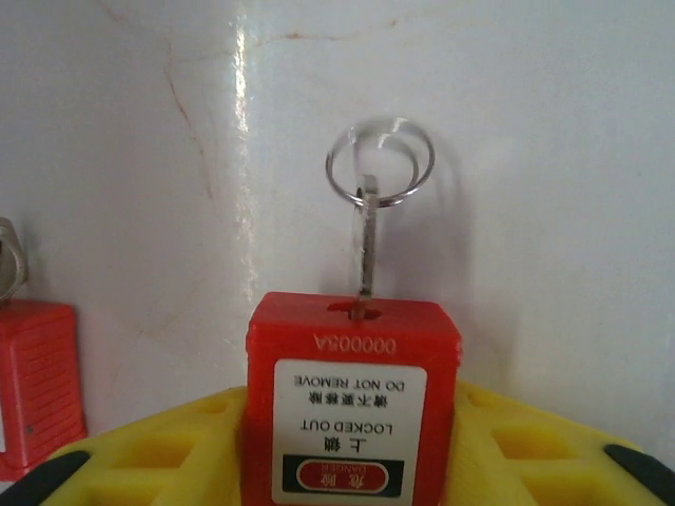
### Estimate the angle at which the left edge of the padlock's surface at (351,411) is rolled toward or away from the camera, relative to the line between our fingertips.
1° away from the camera

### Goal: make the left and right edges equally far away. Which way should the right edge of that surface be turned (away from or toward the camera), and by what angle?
0°

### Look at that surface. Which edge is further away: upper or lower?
the lower edge

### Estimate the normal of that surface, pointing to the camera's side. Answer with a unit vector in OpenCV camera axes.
x=-0.03, y=0.18, z=-0.98

